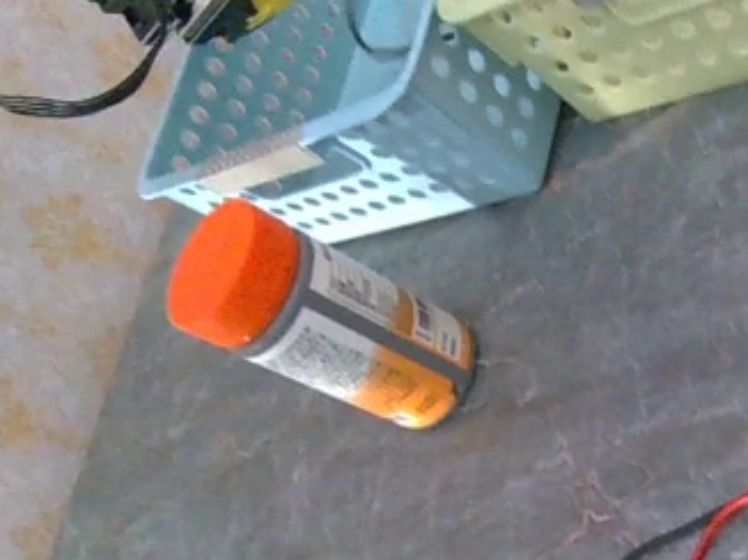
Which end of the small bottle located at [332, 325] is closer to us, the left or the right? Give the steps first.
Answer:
Ends: right [465, 393]; left [183, 248]
Axis, left to right (right, down, forward): (0.77, 0.45, 0.46)
Result: left
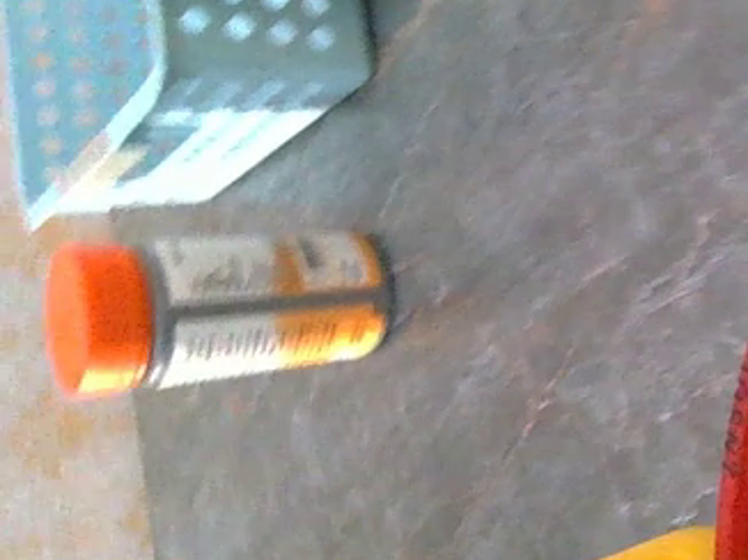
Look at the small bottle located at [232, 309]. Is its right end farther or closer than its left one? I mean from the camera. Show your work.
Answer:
Ends: right [390, 292]; left [46, 329]
Axis, left to right (right, down, forward): (0.89, -0.08, 0.46)
Result: farther
